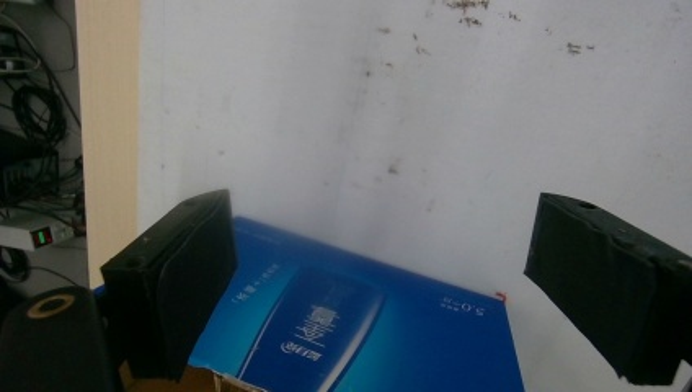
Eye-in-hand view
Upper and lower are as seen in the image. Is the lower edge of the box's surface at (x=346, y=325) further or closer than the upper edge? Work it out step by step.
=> Normal (right, down, forward): x=0.22, y=-0.92, z=-0.31
Result: Closer
